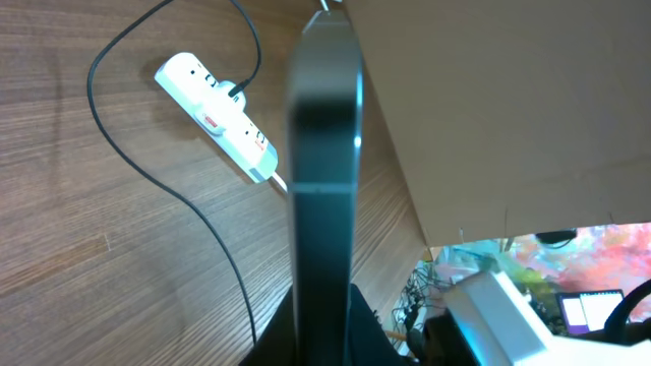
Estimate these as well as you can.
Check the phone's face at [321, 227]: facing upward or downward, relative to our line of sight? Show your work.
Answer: Normal (right, down, forward): [-0.03, 0.44, -0.90]
Result: Downward
